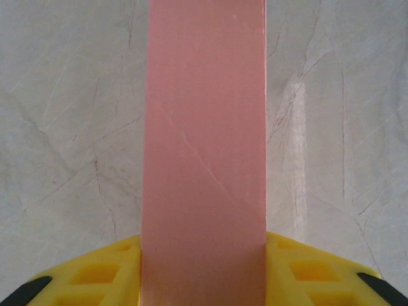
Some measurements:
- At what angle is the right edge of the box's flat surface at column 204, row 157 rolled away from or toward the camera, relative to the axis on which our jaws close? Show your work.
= Normal (right, down, forward): (0.02, -0.07, -1.00)
Line between the fingertips: (1.00, -0.01, 0.01)
Result: 1 degree away from the camera
